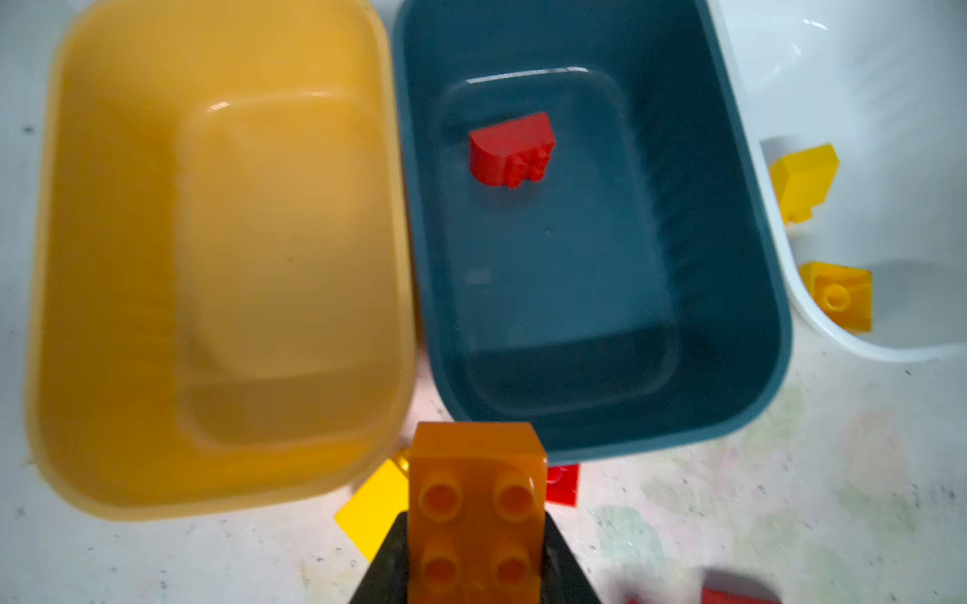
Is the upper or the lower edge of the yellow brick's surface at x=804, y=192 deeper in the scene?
Lower
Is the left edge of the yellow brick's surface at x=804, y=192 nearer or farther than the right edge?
Nearer
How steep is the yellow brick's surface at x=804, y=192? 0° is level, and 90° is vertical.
45°
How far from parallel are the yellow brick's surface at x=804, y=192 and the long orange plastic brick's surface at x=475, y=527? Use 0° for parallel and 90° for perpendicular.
37°
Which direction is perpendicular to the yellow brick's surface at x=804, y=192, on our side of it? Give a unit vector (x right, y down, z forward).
[0.31, 0.53, -0.79]
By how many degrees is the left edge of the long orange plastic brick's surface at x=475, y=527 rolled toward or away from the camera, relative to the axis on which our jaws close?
1° away
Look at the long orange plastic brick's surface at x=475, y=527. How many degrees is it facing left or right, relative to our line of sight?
0°
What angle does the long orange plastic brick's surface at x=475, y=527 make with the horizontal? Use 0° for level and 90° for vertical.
10°
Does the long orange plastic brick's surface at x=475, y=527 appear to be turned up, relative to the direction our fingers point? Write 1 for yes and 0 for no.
1
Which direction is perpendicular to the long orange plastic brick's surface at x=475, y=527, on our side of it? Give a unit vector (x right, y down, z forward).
[0.03, -0.01, -1.00]
